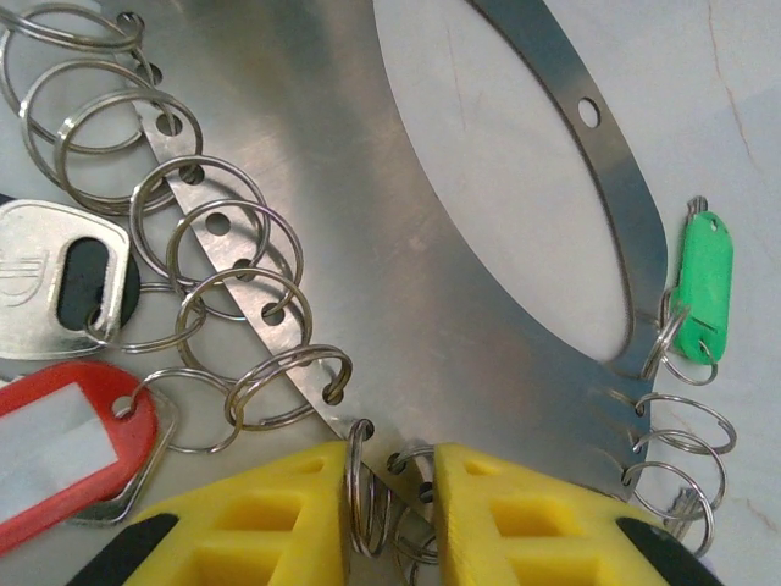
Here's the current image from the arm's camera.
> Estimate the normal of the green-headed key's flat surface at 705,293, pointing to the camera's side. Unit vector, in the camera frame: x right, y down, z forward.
(0.40, -0.11, -0.91)
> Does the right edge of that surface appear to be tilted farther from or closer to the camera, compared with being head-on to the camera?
Farther
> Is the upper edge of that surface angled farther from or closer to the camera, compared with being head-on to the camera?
Farther
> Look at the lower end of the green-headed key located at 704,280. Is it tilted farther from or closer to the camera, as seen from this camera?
Closer
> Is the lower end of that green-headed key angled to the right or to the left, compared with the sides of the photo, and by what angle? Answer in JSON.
{"direction": "left", "degrees": 2}
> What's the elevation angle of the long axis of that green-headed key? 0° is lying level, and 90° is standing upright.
0°
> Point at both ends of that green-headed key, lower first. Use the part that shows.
701,363 and 708,196
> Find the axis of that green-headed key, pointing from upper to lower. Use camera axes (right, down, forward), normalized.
(-0.18, 0.96, -0.21)
